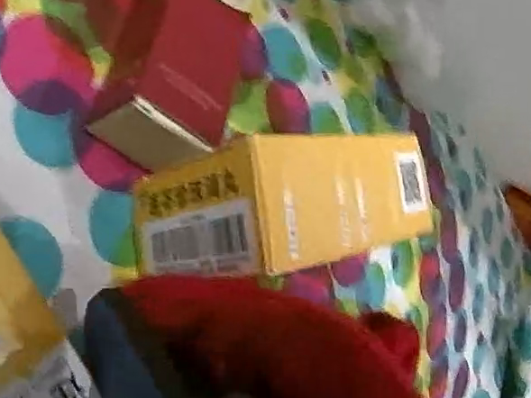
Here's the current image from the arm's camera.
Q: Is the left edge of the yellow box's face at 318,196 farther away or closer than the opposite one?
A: Closer.
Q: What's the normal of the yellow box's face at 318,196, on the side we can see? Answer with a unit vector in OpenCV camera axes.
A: (0.72, -0.09, -0.68)
